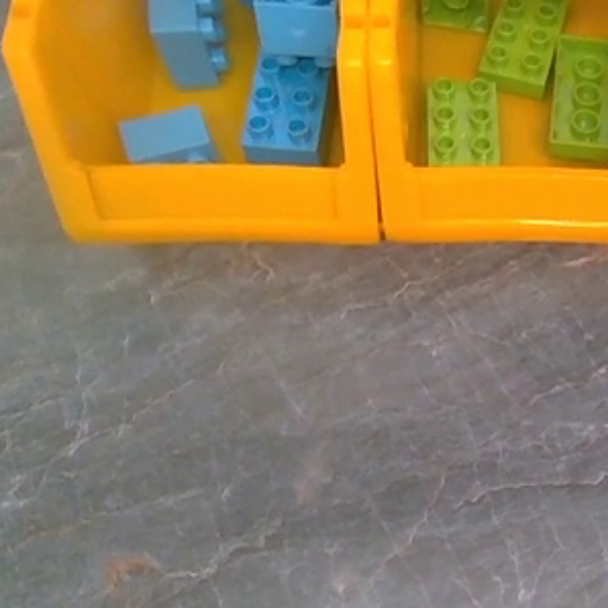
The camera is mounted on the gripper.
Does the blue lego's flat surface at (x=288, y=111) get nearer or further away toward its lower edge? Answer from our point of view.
Nearer
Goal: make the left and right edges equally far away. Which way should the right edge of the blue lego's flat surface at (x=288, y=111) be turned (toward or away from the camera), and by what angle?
Turn it 15° away from the camera
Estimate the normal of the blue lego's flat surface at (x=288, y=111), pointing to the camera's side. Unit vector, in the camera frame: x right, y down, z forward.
[-0.21, -0.45, -0.87]
